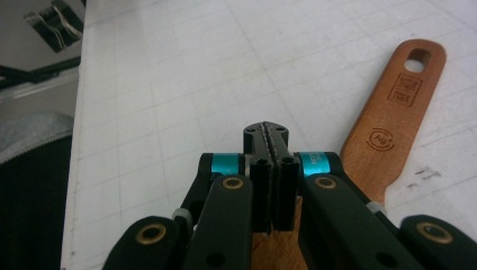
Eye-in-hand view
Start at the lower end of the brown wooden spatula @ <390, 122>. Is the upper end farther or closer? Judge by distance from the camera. Farther.
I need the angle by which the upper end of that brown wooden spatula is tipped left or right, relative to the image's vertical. Right by 24 degrees.
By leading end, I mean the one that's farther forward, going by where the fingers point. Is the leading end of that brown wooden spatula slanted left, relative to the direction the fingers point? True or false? False.
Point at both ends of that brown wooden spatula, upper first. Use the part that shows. <427, 40> and <359, 193>
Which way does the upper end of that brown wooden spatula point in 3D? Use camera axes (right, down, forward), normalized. x=0.56, y=-0.72, z=0.40
